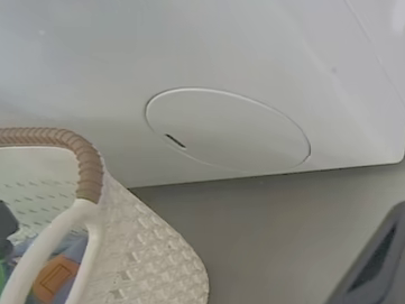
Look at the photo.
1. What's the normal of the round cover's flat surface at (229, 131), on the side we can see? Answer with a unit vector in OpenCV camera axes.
x=-0.27, y=0.85, z=-0.45
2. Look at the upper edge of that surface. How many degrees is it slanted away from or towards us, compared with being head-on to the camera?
Towards us by 60 deg
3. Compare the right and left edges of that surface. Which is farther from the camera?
The left edge
